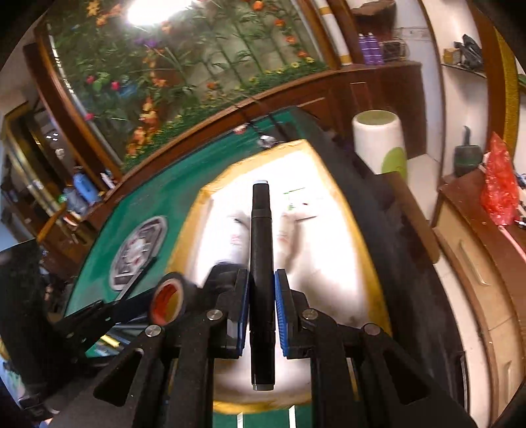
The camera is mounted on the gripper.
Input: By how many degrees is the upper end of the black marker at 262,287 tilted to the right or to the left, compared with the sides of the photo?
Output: 1° left.
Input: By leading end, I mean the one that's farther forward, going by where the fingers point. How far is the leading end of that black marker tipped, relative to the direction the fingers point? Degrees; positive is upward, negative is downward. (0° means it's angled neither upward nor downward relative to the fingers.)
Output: 44
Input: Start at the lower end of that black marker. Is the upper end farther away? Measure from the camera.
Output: Yes.
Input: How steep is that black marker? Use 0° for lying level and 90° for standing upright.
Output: 13°.
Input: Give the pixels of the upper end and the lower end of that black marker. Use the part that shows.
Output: 260,181 and 263,390
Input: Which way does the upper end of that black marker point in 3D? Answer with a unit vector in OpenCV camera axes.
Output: [-0.01, -0.83, 0.56]
